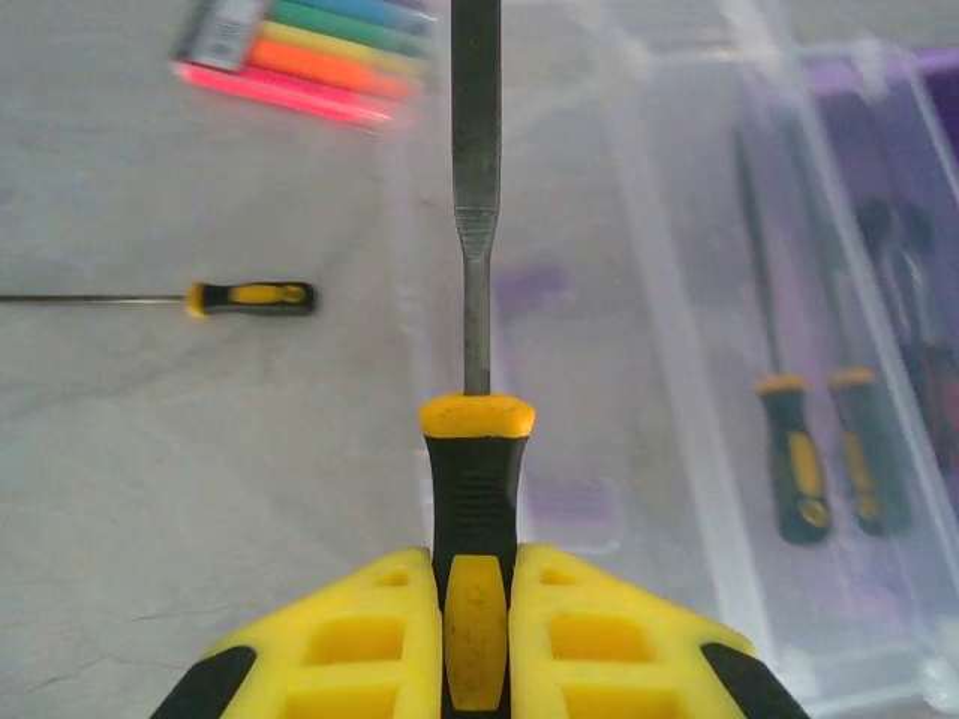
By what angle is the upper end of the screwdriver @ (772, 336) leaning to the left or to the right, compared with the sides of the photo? Left by 10°
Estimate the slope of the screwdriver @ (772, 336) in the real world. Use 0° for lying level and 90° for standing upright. 14°
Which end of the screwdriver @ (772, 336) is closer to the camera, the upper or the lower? Lower
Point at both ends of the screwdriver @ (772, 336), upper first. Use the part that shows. (736, 134) and (807, 543)
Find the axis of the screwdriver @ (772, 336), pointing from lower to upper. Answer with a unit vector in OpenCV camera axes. (0.10, -0.86, 0.49)
